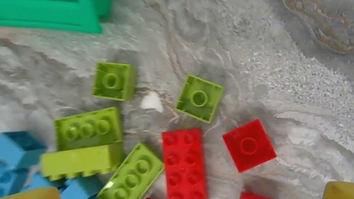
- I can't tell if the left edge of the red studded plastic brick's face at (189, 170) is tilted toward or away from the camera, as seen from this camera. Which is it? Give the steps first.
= Normal (right, down, forward): x=-0.23, y=-0.05, z=-0.97
Result: Away
